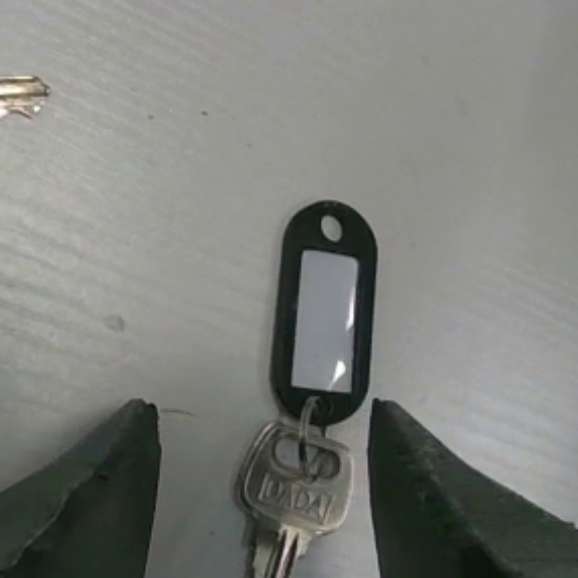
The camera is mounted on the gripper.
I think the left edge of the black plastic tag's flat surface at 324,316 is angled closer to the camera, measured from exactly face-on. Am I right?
yes
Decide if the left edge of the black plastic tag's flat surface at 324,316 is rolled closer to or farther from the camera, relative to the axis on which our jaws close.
closer
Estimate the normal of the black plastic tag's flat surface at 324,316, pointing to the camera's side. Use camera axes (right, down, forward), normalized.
(0.45, -0.15, -0.88)
